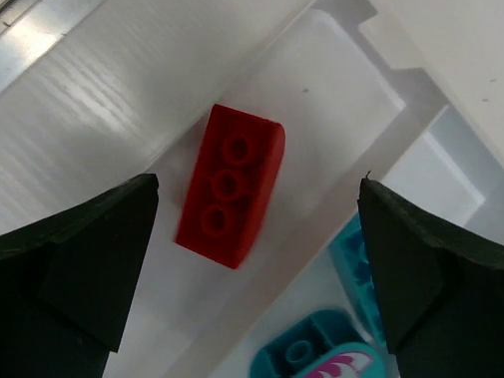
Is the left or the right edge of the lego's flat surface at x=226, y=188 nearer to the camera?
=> Right
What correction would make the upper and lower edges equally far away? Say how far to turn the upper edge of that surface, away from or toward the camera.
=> Turn it away from the camera by 5 degrees
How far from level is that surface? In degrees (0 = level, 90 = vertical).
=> 21 degrees
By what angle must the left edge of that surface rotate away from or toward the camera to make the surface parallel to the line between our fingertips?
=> Turn it toward the camera by 5 degrees
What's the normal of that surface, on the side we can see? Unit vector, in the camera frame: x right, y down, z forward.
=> [-0.14, 0.09, -0.99]
